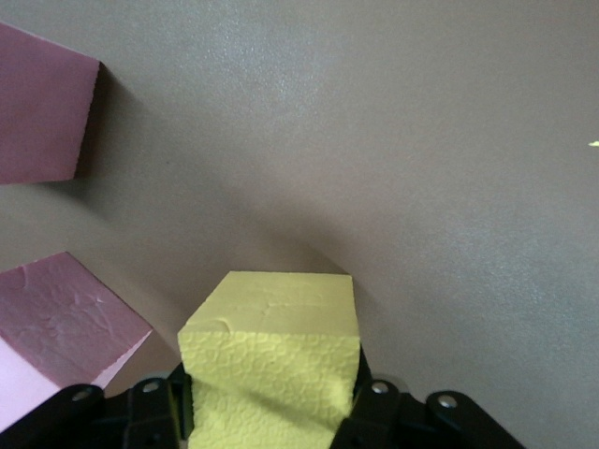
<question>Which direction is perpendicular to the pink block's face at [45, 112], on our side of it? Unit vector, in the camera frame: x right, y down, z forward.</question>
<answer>(0.92, 0.38, -0.05)</answer>
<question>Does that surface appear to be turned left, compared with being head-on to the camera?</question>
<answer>nope</answer>
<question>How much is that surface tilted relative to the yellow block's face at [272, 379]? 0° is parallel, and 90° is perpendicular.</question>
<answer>88 deg</answer>
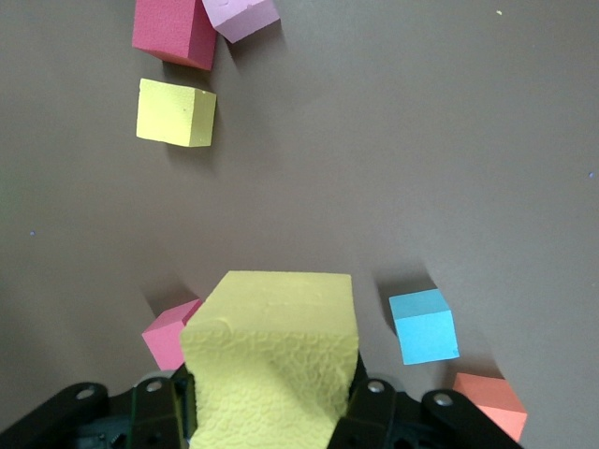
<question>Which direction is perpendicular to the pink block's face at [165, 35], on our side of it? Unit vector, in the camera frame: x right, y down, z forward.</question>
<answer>(-0.12, 0.21, -0.97)</answer>
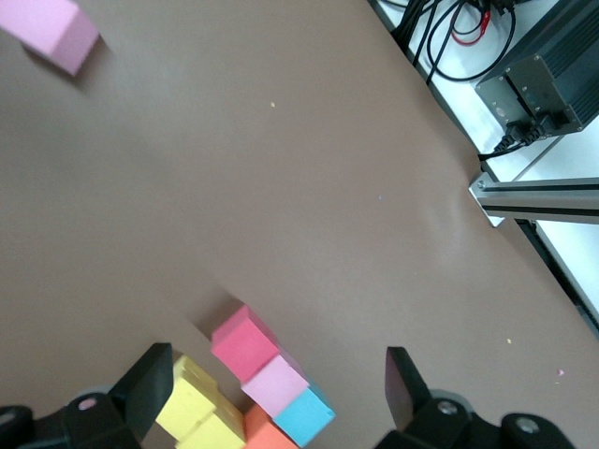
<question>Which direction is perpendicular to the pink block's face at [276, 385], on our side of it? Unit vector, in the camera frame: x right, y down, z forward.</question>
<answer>(0.20, 0.08, -0.98)</answer>
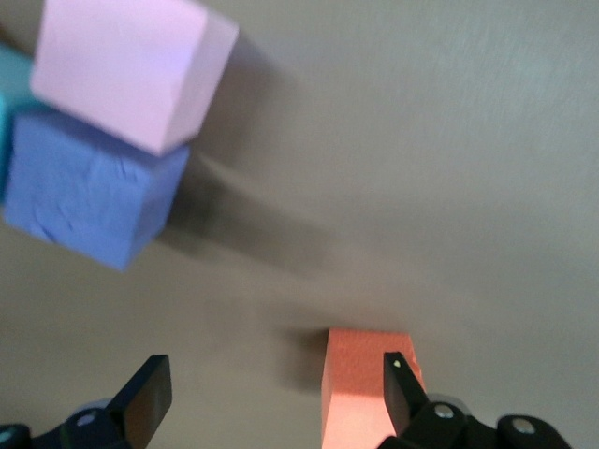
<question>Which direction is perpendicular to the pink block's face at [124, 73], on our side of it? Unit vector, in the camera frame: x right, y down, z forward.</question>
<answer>(-0.04, 0.42, -0.91)</answer>
